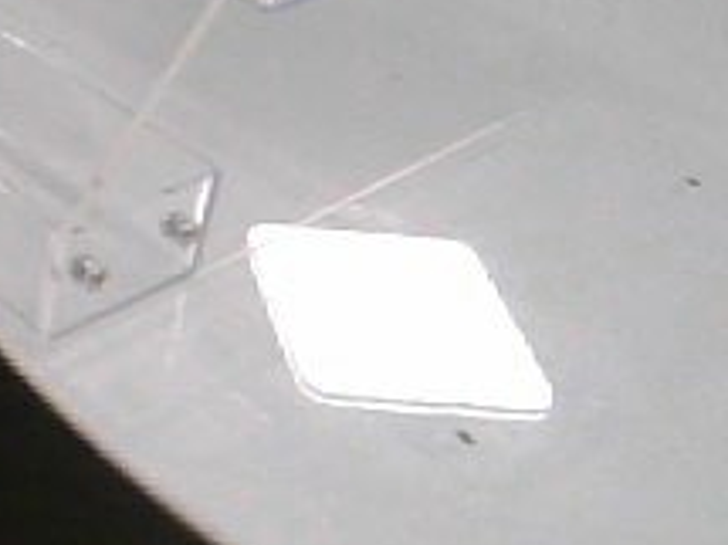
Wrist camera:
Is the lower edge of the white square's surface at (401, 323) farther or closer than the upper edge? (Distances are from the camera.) Closer
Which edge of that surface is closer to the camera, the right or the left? The left edge
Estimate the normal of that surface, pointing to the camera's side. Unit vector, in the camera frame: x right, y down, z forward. (0.25, -0.79, -0.56)
